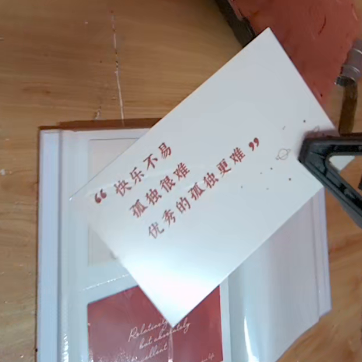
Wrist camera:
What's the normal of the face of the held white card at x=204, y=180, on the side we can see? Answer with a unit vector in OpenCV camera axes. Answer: x=0.22, y=0.28, z=-0.93
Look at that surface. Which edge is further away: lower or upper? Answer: The lower edge
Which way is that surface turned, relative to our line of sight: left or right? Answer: Right
